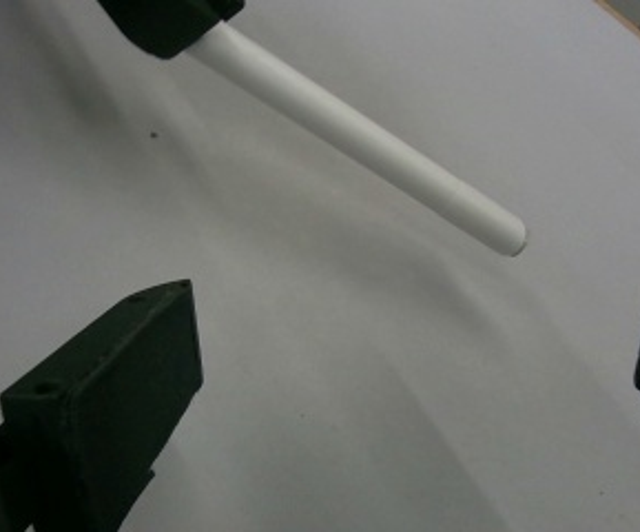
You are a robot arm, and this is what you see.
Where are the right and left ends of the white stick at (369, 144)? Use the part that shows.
(524, 245) and (197, 32)
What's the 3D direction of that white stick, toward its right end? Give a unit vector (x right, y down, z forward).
(0.85, 0.52, 0.04)
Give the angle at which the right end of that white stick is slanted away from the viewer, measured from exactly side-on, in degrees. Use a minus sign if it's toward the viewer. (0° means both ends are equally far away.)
0
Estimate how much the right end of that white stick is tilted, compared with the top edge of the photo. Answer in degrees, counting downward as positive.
33
